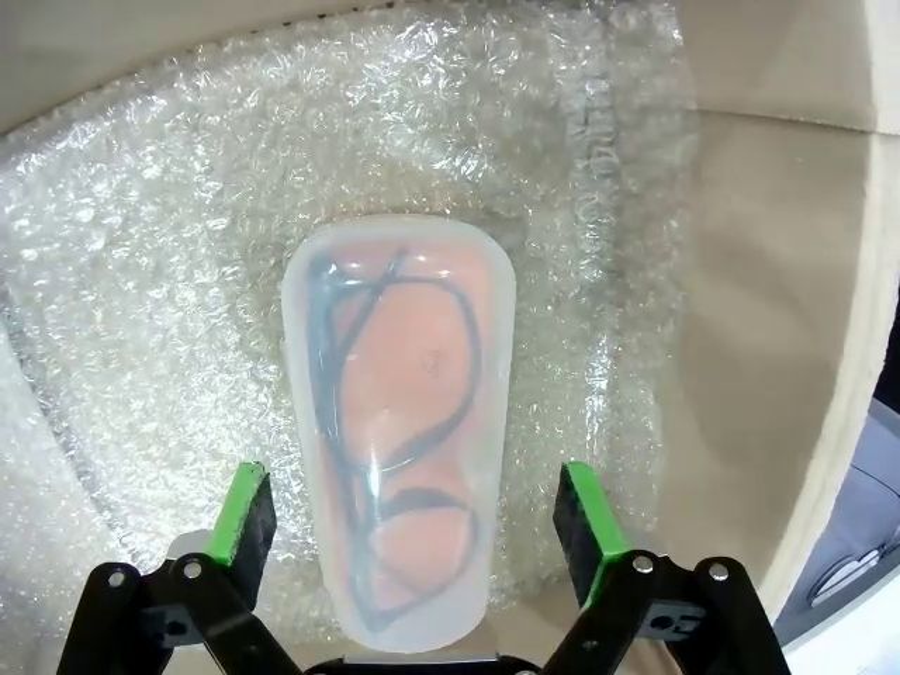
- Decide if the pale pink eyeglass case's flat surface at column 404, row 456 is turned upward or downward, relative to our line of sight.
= down
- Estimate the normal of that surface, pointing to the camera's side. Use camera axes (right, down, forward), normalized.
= x=0.17, y=0.38, z=-0.91
